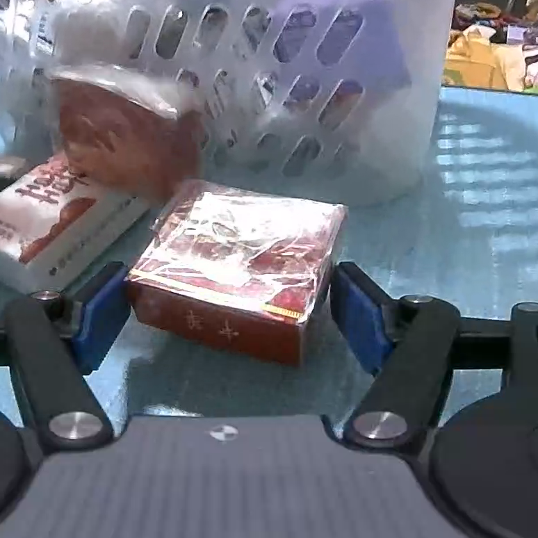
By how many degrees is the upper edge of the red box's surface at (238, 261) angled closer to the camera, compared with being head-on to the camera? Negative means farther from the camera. -43
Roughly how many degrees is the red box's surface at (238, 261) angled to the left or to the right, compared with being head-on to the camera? left by 4 degrees
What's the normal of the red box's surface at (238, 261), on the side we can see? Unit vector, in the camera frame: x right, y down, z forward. x=-0.02, y=-0.66, z=-0.75
